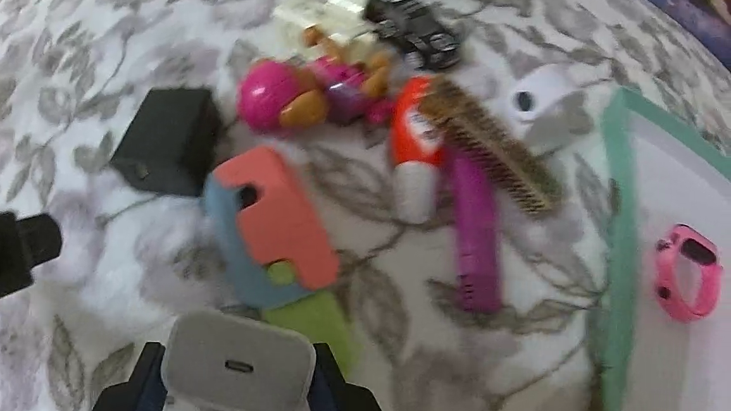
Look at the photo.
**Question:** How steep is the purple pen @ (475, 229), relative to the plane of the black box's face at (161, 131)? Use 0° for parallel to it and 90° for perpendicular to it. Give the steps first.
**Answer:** Ends: lower (479, 314); upper (464, 144)
Axis, upper to lower (right, down, forward): [0.00, 0.91, -0.42]
Other normal: [0.06, -0.48, -0.88]
Result: 4 degrees

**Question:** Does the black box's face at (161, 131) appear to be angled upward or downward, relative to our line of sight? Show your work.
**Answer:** Normal (right, down, forward): [0.06, -0.48, -0.88]
Result: upward

